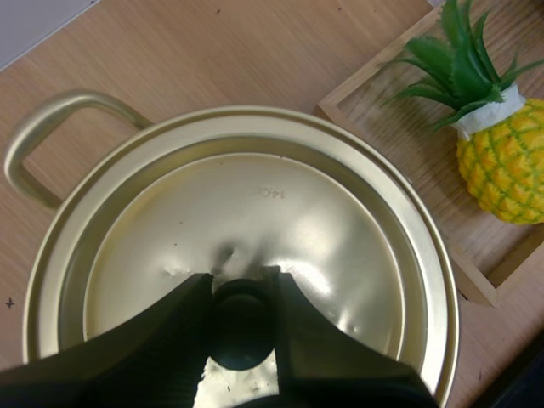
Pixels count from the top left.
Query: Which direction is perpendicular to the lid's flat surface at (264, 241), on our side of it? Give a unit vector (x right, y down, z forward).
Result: [0.01, -0.10, -0.99]
